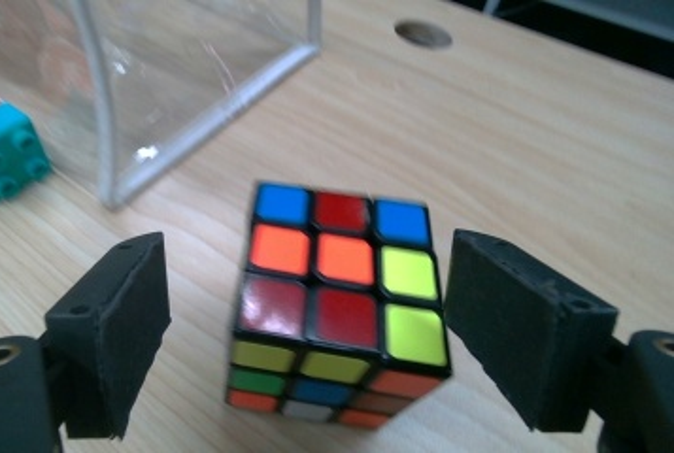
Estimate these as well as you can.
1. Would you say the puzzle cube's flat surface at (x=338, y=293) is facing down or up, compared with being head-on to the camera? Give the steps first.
Normal (right, down, forward): [0.21, -0.63, -0.75]
Result: up
